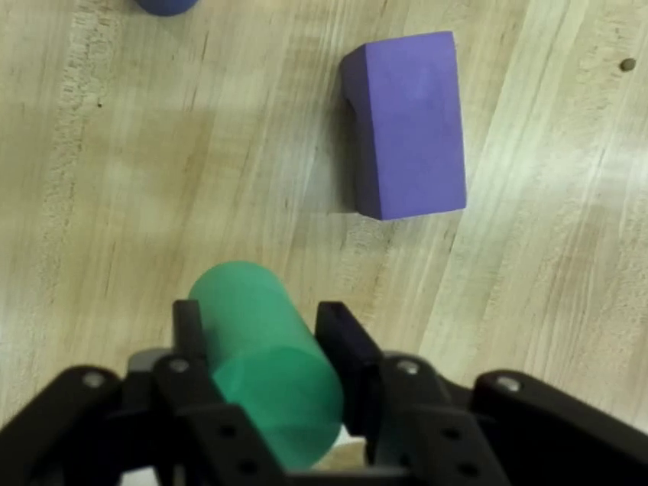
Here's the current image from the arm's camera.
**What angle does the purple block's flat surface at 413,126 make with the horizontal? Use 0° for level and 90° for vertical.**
1 deg

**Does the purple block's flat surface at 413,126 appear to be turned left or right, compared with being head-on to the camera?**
right

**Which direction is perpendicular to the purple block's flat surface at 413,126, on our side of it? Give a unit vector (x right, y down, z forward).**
[0.21, 0.10, -0.97]

